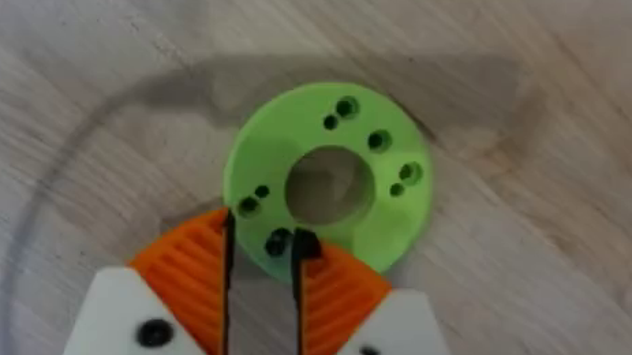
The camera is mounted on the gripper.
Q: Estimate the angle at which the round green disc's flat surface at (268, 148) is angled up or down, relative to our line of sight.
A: 4 degrees down
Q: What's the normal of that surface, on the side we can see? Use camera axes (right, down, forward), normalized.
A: [0.15, 0.12, -0.98]
